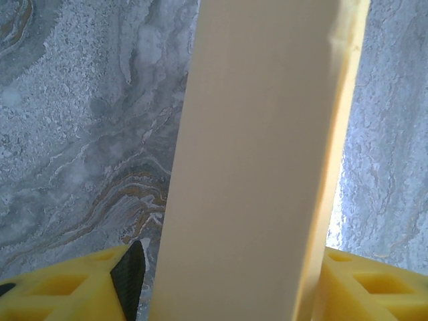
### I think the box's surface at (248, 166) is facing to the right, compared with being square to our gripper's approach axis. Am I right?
no

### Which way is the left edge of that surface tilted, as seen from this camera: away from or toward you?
away

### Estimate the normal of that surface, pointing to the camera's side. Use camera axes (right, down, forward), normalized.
(-0.35, 0.01, -0.94)

